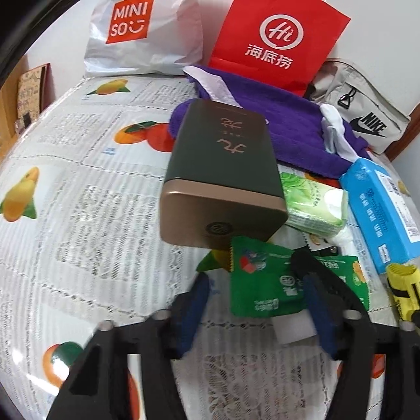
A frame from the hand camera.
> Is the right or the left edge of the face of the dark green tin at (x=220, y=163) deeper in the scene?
the right edge
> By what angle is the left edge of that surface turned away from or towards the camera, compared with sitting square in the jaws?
towards the camera by 21 deg
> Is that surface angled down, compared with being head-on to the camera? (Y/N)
N
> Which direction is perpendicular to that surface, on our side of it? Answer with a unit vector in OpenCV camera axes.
x=0.19, y=-0.54, z=-0.82
